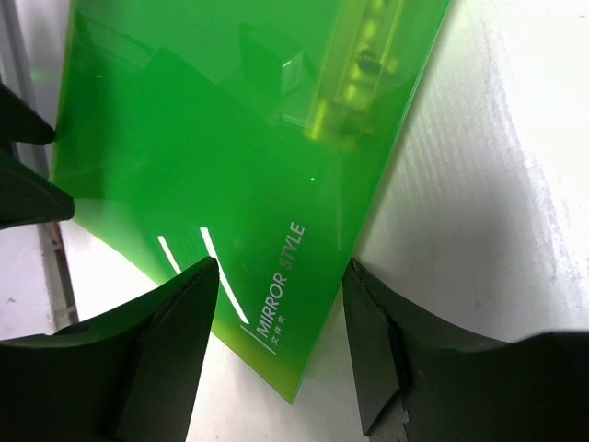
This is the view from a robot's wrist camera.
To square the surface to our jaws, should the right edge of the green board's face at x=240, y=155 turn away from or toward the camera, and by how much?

turn it away from the camera by 31 degrees

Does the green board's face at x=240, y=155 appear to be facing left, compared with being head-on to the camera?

yes

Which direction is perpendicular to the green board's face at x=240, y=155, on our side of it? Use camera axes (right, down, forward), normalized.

(-0.52, 0.09, -0.85)

